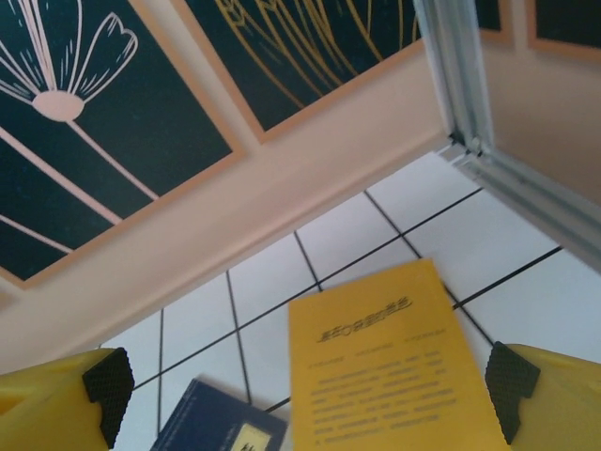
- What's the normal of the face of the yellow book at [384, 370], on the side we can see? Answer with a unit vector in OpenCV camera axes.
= (-0.41, -0.67, -0.61)
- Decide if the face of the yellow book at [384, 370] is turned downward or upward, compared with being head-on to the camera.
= Up.
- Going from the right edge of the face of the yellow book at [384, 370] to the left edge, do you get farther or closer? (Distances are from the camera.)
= Farther.
